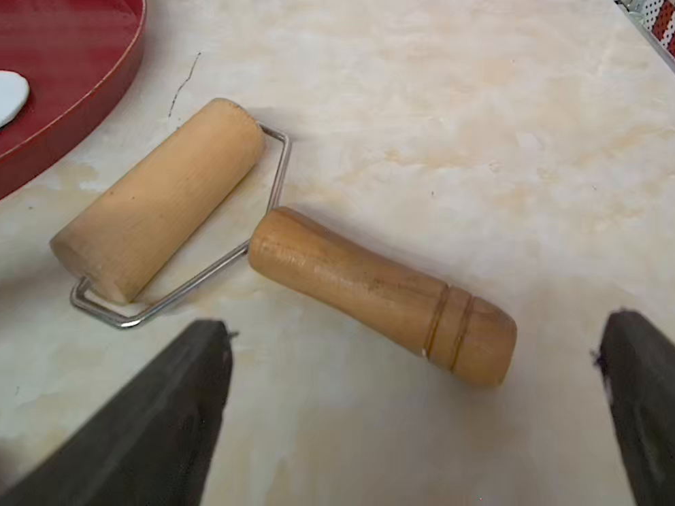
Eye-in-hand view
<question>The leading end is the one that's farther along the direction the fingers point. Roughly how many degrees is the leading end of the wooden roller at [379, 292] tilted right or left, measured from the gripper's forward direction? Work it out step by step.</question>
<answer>Ends: left [254, 231]; right [511, 357]
Axis, right to left (right, down, forward): x=-0.89, y=-0.40, z=0.24
Fingers: x=0.13, y=-0.70, z=0.70
Result: Left by 70 deg.</answer>
